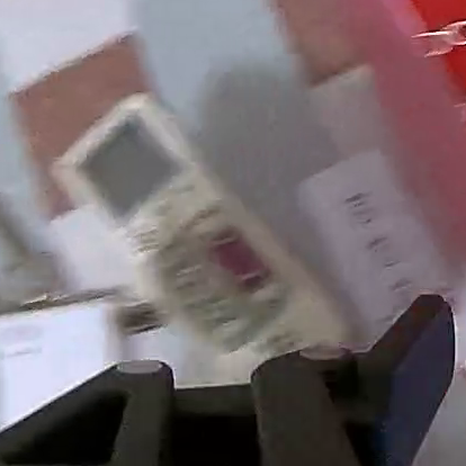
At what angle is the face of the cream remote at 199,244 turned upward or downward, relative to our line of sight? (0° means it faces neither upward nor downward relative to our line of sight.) 15° up
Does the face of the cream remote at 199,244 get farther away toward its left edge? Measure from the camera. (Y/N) Y
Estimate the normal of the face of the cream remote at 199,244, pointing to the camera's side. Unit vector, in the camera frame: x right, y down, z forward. (-0.23, -0.26, -0.94)
